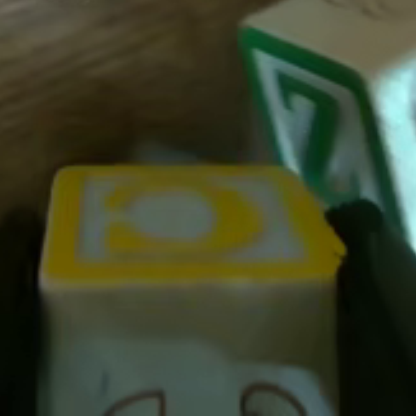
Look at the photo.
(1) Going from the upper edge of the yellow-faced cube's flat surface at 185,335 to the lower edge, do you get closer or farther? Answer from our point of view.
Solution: farther
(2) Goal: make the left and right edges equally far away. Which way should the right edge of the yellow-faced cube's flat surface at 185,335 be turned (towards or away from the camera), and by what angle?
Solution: turn it towards the camera by 5 degrees
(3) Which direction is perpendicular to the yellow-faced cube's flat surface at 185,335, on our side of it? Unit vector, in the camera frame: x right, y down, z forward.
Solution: (0.11, 0.34, -0.93)
